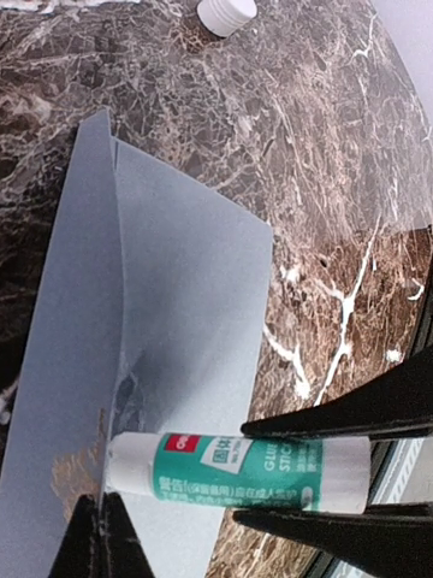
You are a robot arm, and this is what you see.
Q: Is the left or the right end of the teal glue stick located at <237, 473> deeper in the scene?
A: The left end.
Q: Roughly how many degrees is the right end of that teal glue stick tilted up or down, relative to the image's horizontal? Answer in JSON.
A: {"direction": "down", "degrees": 5}
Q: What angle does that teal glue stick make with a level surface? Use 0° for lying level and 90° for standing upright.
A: 60 degrees.
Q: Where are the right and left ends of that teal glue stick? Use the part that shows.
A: <369, 478> and <107, 457>
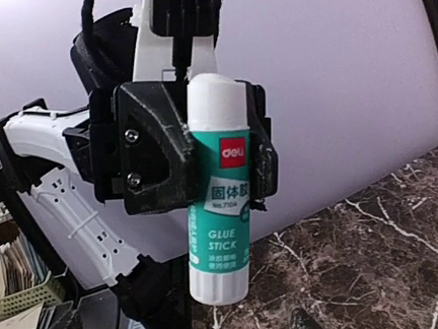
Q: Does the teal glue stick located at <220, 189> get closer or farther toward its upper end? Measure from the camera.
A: Closer.
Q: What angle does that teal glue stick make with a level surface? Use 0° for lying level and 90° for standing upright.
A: 63 degrees.
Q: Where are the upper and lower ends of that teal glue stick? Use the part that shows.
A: <219, 74> and <218, 305>
